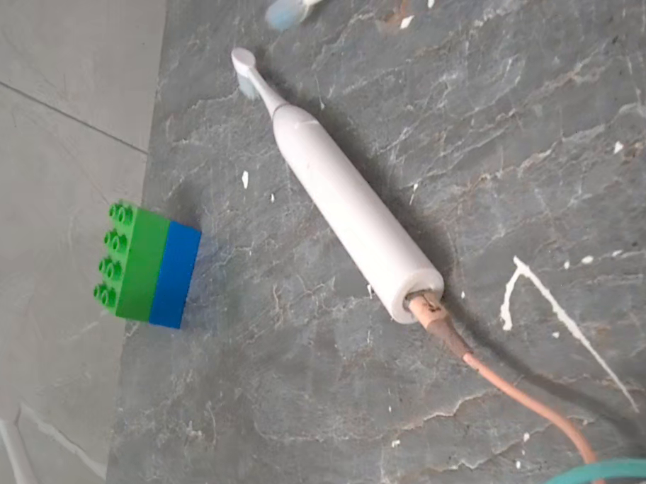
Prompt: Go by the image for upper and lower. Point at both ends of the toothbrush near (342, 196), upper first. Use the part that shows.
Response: (233, 50) and (427, 310)

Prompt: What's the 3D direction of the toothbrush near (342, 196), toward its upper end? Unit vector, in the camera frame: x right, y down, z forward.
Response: [-0.37, -0.52, 0.77]

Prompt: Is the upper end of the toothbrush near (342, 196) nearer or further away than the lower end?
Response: Further away

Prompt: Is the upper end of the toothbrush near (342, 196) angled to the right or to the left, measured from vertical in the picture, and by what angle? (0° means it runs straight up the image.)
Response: Left by 37°

